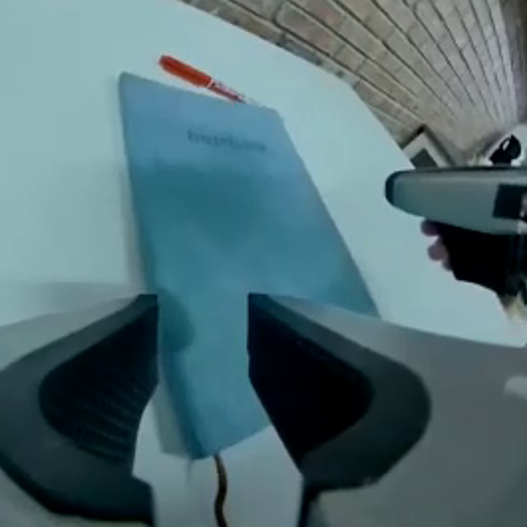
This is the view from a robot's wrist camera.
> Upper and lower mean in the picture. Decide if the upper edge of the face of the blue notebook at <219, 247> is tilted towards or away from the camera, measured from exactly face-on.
away from the camera
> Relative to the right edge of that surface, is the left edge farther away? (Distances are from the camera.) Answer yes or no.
no
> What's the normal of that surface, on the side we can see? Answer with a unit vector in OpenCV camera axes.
x=0.61, y=-0.37, z=-0.70
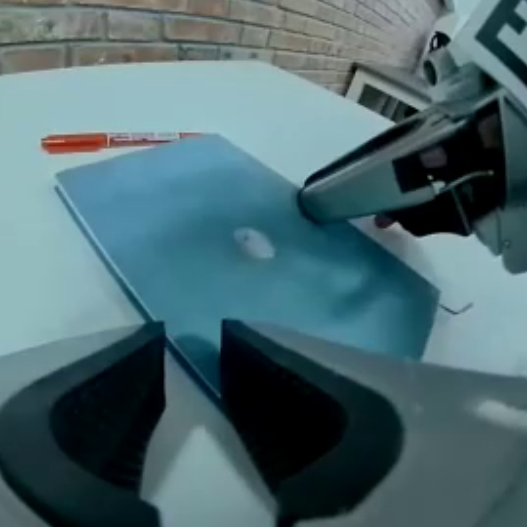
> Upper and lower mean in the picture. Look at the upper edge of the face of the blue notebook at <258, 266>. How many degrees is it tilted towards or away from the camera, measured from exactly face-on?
away from the camera by 42°
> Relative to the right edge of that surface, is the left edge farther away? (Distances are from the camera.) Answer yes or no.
no
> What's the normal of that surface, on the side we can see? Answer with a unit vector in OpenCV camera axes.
x=0.25, y=-0.65, z=-0.71
